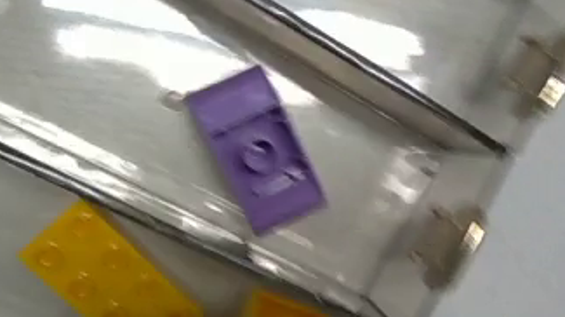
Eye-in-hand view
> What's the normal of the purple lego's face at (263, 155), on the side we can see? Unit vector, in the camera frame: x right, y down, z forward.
[0.06, 0.06, -1.00]
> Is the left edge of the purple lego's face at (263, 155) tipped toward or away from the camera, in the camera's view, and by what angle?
Toward the camera by 2 degrees
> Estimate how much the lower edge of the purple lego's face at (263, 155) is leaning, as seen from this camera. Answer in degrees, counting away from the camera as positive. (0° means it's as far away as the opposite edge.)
3
